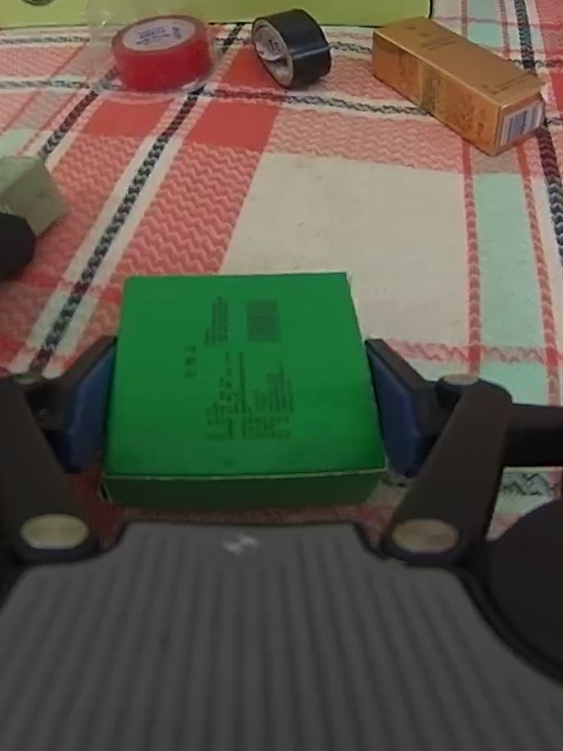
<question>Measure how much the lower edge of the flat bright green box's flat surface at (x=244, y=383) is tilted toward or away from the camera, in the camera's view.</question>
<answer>toward by 34°</answer>
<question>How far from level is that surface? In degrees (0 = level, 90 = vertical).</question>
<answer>6°</answer>
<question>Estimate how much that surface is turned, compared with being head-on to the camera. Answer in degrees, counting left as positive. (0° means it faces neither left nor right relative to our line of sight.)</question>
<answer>0</answer>
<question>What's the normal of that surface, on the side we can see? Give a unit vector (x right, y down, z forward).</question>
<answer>(0.05, -0.57, -0.82)</answer>
